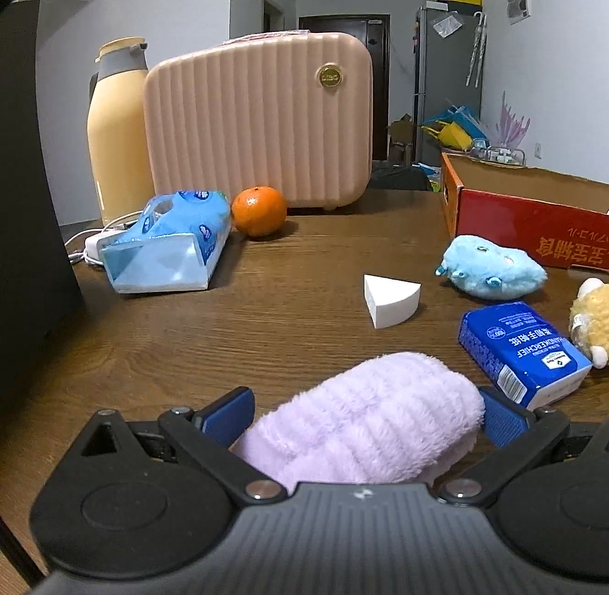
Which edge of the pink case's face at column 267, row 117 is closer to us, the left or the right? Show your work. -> Normal (right, down, forward): [-0.13, 0.55, -0.83]
Result: right
